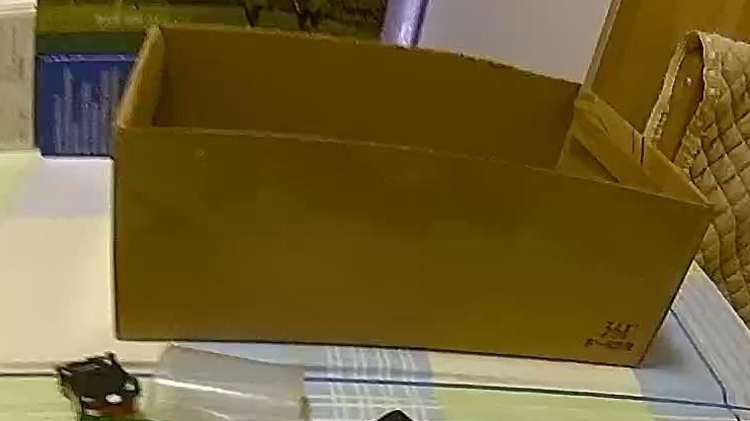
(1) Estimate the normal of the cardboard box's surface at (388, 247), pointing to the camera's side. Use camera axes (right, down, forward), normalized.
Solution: [0.17, 0.49, -0.86]
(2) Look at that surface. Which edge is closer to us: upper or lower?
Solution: The upper edge
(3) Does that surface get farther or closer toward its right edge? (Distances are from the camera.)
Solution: Farther
